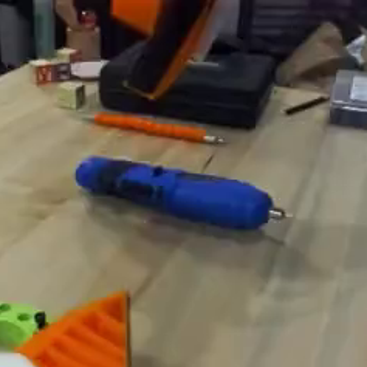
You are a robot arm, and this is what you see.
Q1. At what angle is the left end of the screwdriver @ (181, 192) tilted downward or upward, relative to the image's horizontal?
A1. up by 13°

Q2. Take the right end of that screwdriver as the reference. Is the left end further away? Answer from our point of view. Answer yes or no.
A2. yes

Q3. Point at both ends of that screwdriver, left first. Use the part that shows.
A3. (76, 168) and (288, 218)

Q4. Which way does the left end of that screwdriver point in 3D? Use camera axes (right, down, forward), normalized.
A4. (-0.92, -0.22, 0.34)

